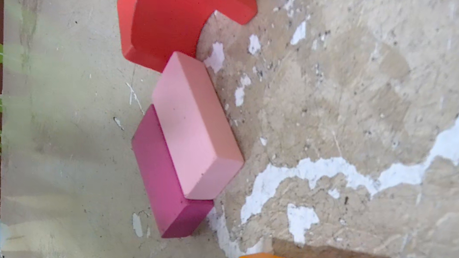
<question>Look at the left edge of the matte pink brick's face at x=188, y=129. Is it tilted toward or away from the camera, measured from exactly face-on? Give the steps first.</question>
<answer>Normal (right, down, forward): [-0.80, -0.17, -0.58]
Result: away</answer>
